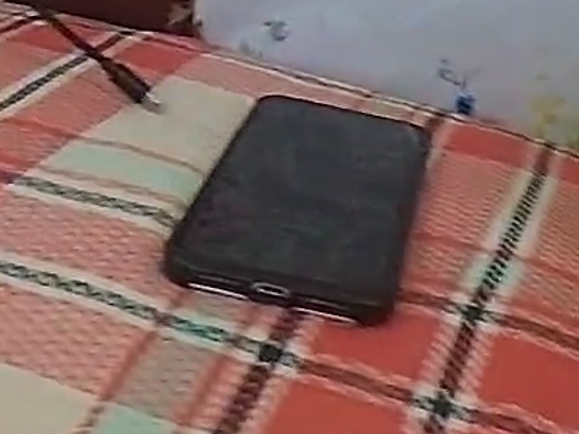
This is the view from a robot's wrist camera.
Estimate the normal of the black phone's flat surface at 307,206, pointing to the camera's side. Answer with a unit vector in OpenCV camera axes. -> x=0.14, y=-0.86, z=-0.49
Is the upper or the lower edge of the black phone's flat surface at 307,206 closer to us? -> lower
